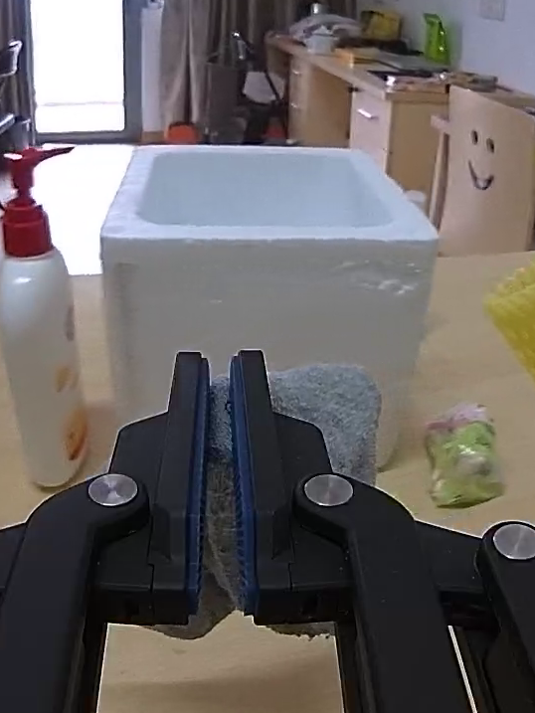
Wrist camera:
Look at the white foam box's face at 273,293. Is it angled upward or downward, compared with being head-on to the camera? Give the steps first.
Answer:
Normal (right, down, forward): (0.09, 0.56, -0.83)
Result: Down.
